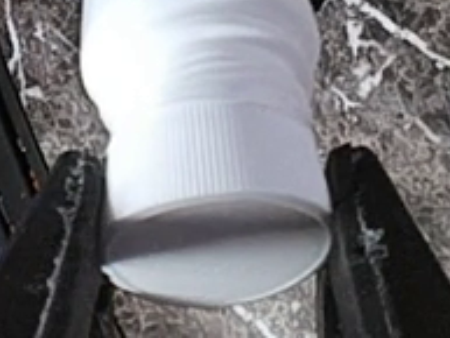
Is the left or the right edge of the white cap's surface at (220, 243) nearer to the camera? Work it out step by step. Normal (right, down, forward): (0.08, 0.81, -0.58)
Result: The left edge
